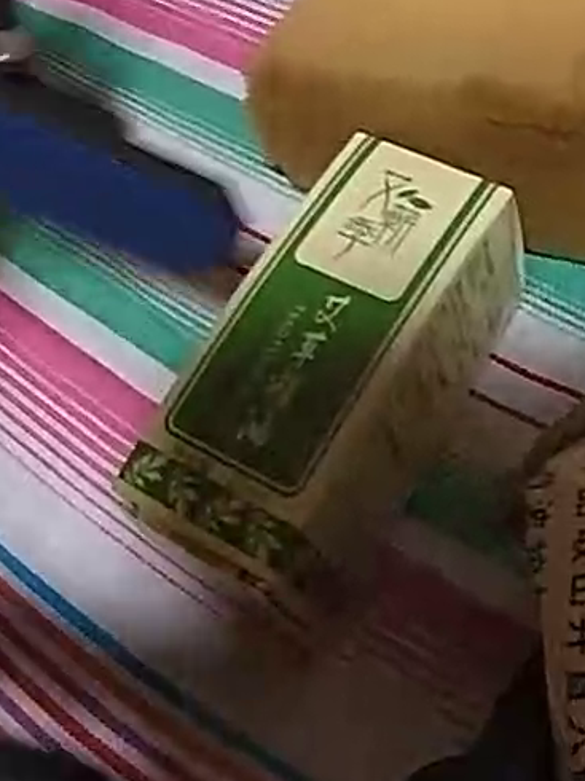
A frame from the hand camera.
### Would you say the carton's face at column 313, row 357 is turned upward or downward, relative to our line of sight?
upward

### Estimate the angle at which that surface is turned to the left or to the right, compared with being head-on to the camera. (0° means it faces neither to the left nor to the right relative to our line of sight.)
17 degrees to the left

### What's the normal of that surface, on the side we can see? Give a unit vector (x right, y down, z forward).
x=-0.28, y=-0.44, z=-0.85

